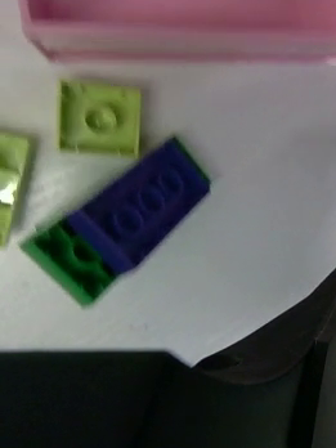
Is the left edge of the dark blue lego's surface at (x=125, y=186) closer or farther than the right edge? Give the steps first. Normal (right, down, forward): x=0.62, y=-0.31, z=-0.72
Result: closer
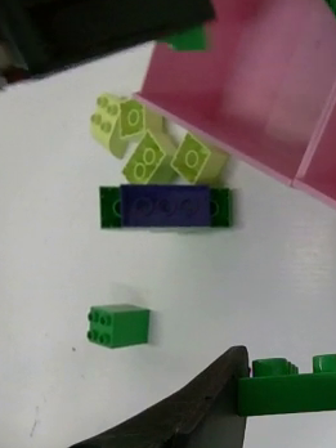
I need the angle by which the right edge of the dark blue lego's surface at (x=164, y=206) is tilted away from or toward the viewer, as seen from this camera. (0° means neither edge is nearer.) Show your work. Normal (right, down, forward): x=-0.07, y=-0.07, z=-1.00
Result: toward by 4 deg
